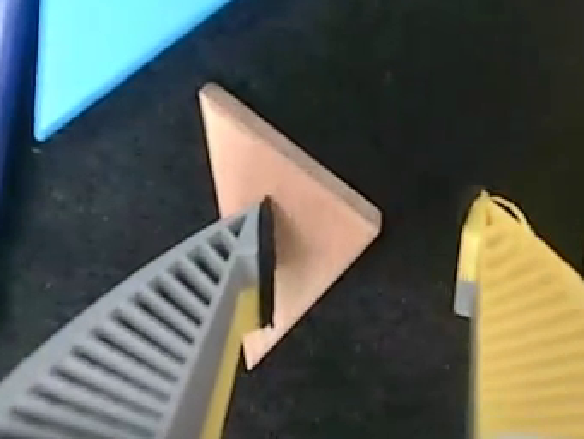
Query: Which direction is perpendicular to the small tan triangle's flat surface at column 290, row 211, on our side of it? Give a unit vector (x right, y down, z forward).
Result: [-0.07, 0.50, -0.86]
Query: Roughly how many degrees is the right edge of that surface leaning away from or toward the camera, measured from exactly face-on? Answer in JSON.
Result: {"direction": "toward", "degrees": 5}
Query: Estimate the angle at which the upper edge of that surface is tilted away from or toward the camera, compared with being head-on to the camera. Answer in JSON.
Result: {"direction": "toward", "degrees": 30}
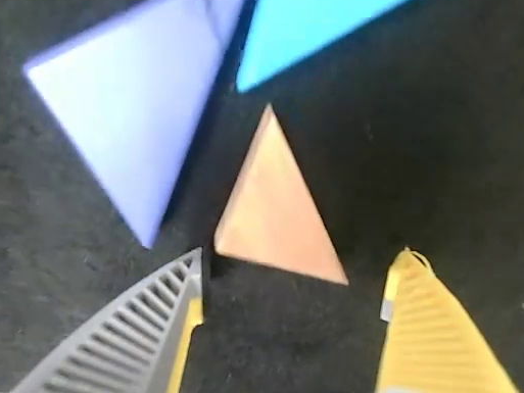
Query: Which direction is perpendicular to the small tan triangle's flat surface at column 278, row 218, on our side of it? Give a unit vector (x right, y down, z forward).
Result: [0.11, 0.50, -0.86]
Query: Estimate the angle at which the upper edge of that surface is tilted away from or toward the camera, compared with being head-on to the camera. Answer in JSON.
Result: {"direction": "toward", "degrees": 33}
